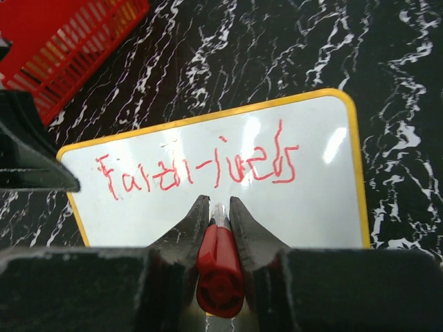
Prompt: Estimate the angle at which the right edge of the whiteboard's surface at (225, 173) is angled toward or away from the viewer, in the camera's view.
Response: Toward by 14°.

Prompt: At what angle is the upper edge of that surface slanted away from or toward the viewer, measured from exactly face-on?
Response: Toward by 14°.

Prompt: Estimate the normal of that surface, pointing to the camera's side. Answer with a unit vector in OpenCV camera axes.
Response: x=-0.25, y=0.21, z=-0.95

